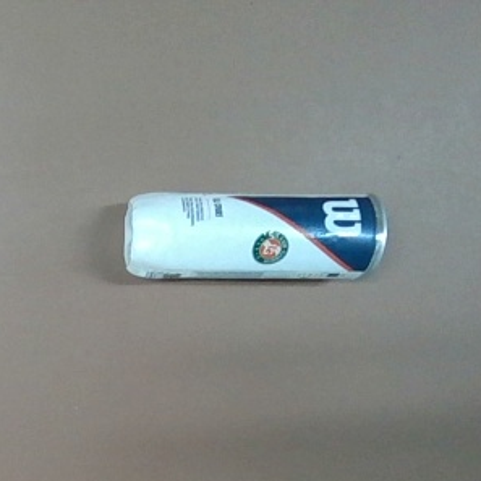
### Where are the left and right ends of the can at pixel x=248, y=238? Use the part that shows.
x=124, y=236 and x=385, y=240

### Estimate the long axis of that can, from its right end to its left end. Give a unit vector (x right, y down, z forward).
(-0.96, -0.05, -0.26)

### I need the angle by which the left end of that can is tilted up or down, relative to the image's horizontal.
1° up

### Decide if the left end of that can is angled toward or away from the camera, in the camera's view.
toward

